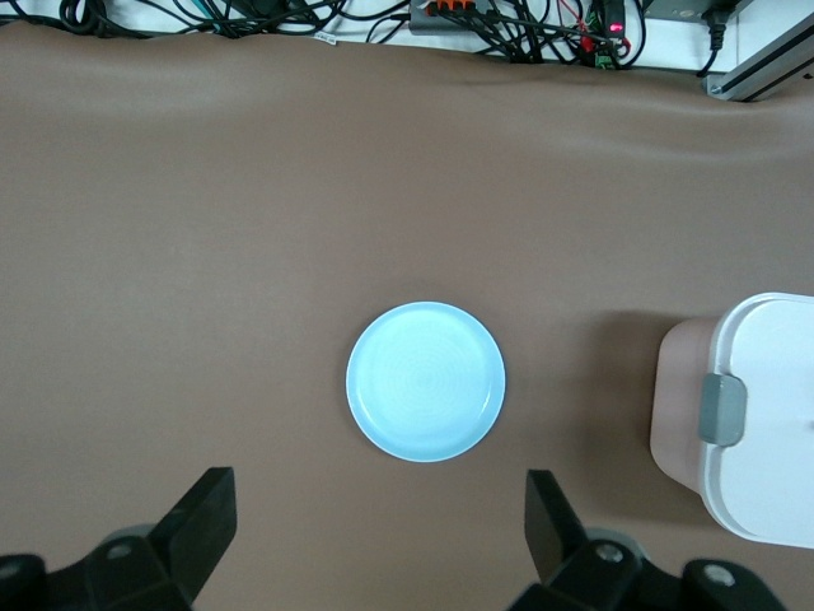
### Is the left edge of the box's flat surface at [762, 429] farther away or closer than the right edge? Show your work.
Normal (right, down, forward): x=0.10, y=-0.04, z=-0.99
Result: Closer.

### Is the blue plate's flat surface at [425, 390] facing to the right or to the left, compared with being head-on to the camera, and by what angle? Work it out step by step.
Normal (right, down, forward): x=0.08, y=-0.06, z=-1.00
Result: 7 degrees to the right.

